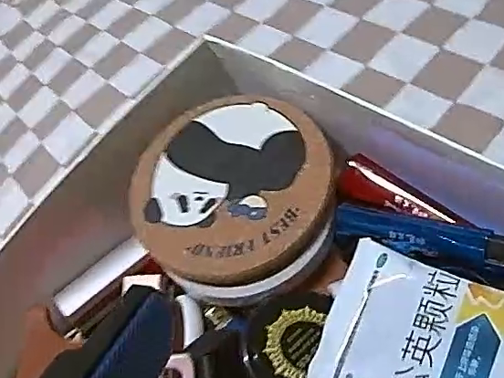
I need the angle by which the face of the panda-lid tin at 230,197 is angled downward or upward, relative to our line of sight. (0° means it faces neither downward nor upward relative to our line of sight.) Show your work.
Normal (right, down, forward): (-0.26, -0.51, -0.82)
Result: up by 31°
